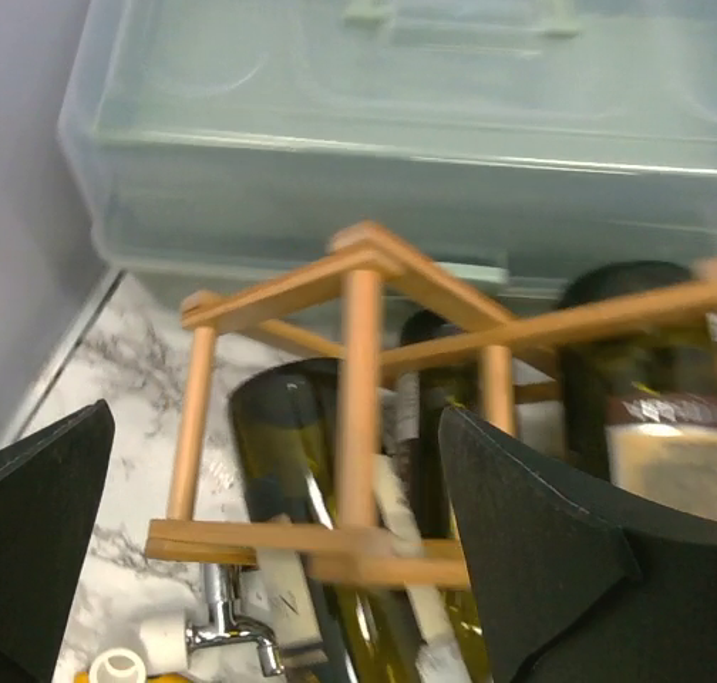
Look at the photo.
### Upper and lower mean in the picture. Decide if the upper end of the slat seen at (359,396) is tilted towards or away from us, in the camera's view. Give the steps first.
Ends: upper (362,269); lower (355,526)
Axis, lower to upper (right, down, forward): x=0.03, y=-0.96, z=0.28
Result: away from us

